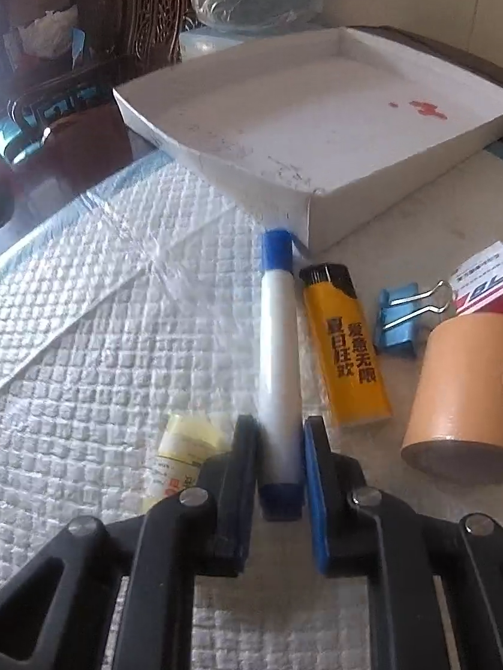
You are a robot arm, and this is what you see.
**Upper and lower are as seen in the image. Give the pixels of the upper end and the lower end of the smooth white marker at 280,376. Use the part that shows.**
274,229 and 287,521

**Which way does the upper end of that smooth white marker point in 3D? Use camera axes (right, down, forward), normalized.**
[0.01, -0.81, 0.59]

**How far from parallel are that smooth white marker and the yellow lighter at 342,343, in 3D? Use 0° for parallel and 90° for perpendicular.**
9°

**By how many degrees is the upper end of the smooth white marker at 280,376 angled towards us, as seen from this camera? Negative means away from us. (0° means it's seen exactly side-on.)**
-35

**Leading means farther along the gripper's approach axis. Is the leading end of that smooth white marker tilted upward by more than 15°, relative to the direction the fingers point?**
yep

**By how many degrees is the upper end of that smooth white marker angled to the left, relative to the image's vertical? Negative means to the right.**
2

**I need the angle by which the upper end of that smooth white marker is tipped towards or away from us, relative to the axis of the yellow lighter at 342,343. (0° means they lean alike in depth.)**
away by 6°

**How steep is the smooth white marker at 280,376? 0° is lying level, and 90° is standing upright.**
5°

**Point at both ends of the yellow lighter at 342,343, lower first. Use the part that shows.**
363,425 and 320,262

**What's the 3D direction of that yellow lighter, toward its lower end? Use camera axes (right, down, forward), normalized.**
[0.11, 0.85, -0.51]

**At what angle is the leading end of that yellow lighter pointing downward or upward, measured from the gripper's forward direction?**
up by 44°

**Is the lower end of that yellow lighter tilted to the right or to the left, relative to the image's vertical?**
right

